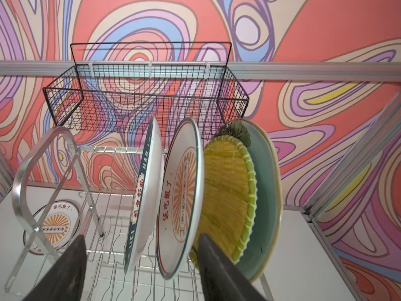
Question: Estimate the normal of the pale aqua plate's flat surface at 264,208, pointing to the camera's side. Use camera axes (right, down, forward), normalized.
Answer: x=-0.95, y=-0.17, z=-0.27

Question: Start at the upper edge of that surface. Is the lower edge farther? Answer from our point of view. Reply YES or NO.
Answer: NO

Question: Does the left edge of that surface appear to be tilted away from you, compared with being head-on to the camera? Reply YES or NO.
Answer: YES

